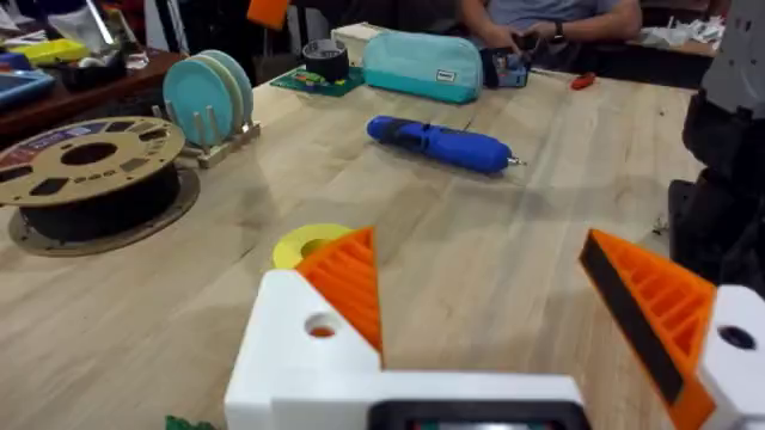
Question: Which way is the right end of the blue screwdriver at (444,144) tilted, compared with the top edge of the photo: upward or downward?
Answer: Downward

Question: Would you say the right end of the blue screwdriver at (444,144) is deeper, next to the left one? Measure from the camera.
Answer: No

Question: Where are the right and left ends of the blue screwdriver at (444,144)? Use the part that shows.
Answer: (524,166) and (367,123)

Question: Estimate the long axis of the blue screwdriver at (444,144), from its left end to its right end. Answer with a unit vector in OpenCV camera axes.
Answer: x=0.81, y=0.32, z=-0.49

